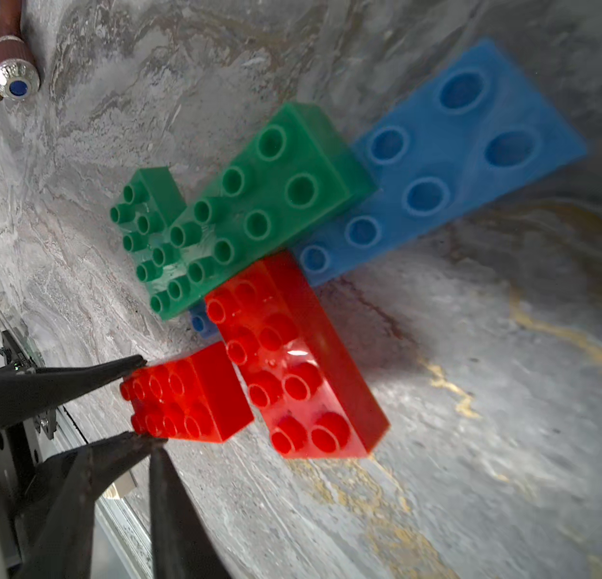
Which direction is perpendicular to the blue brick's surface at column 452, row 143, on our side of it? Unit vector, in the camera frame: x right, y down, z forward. [-0.41, 0.33, -0.85]
